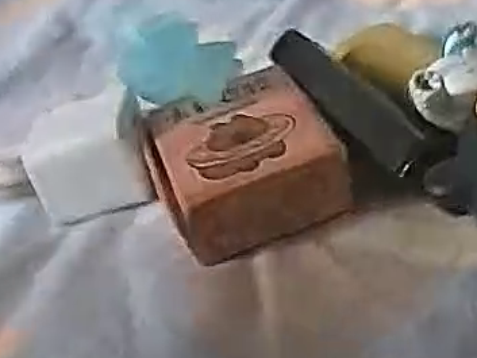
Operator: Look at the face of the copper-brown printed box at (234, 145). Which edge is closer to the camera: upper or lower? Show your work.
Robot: Normal (right, down, forward): x=-0.26, y=-0.79, z=-0.56
Result: Lower.
